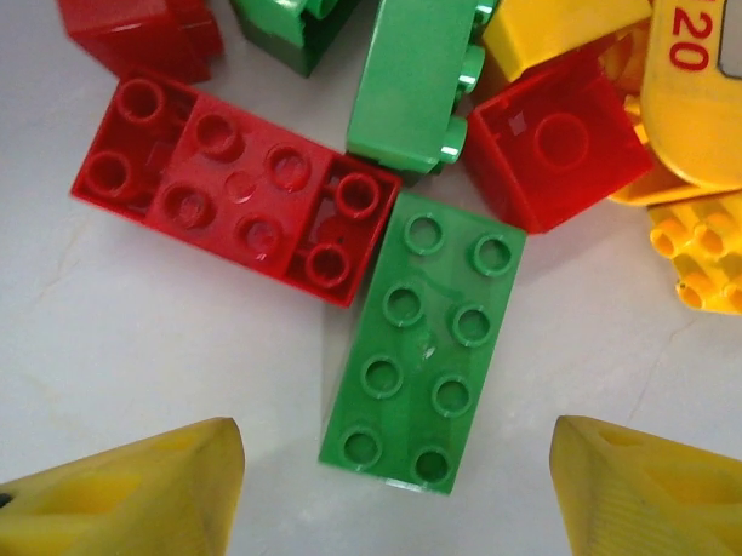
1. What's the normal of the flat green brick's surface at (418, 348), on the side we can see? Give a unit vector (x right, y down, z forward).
[0.04, 0.01, -1.00]
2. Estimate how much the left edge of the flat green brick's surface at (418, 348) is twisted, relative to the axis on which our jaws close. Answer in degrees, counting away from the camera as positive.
-5
